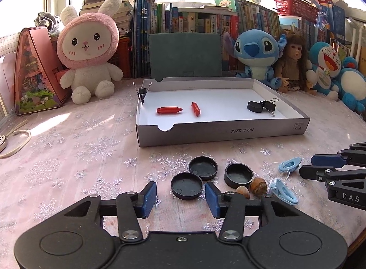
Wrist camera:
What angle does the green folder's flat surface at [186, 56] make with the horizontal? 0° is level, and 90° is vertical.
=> 75 degrees
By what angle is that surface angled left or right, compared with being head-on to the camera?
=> right by 12 degrees
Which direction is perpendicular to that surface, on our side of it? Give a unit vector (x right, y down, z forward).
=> [0.19, 0.34, -0.92]
